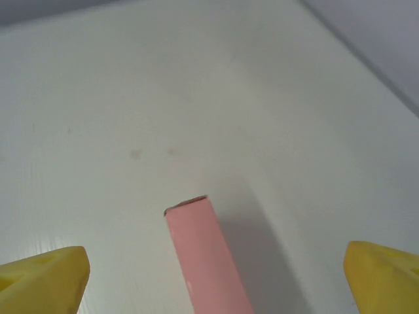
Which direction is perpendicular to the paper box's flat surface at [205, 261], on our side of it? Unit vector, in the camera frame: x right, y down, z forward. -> [-0.01, -0.42, -0.91]
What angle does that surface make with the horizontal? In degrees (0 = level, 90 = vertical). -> 3°
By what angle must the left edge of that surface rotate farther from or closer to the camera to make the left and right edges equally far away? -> turn it closer to the camera by 1°
